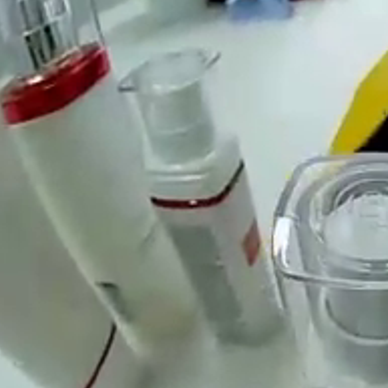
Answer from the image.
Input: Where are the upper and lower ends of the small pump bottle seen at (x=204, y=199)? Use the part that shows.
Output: (x=164, y=52) and (x=255, y=342)
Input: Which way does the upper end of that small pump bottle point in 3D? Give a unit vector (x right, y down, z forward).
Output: (-0.29, -0.84, -0.46)
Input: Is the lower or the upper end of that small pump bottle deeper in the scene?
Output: lower
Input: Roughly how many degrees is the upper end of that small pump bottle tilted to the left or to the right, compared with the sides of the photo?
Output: left by 17°
